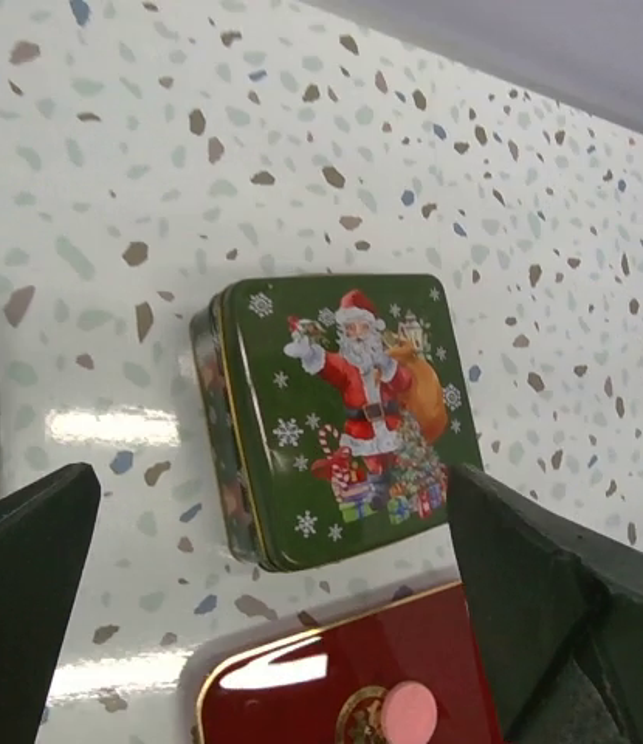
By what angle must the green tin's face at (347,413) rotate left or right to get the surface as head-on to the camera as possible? Turn it 33° left
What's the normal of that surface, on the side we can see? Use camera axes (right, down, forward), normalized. (0.51, -0.19, -0.84)
